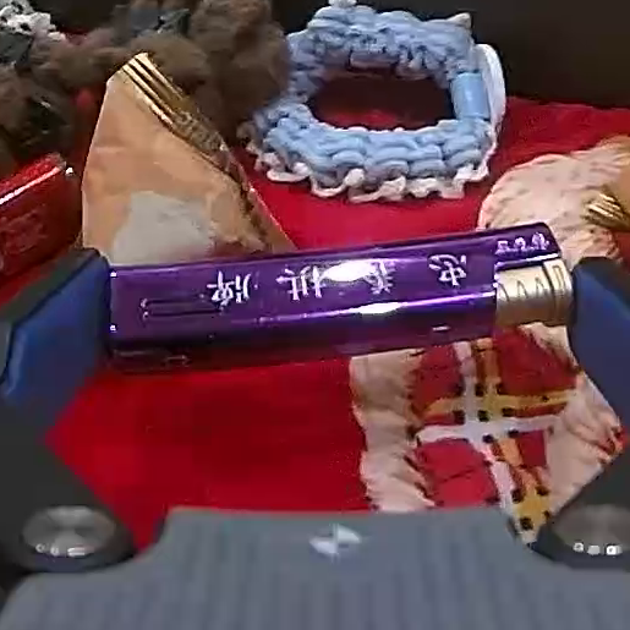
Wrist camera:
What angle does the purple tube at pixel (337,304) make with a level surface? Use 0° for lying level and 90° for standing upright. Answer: 10 degrees
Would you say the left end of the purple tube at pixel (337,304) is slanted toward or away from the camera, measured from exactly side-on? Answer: toward
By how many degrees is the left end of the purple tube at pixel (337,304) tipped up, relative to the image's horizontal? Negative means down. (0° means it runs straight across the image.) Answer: -6
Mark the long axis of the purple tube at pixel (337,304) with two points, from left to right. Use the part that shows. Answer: (104,323) and (568,273)
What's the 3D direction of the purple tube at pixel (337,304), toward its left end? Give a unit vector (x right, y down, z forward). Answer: x=-0.99, y=0.11, z=-0.12
